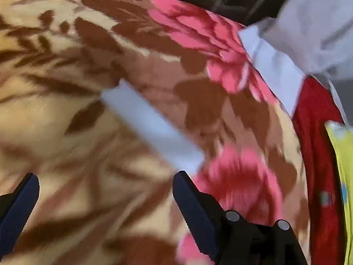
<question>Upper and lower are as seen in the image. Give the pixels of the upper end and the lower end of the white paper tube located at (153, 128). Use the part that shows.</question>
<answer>(108, 84) and (197, 173)</answer>
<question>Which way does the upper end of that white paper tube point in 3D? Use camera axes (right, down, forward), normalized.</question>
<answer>x=-0.70, y=-0.71, z=-0.08</answer>
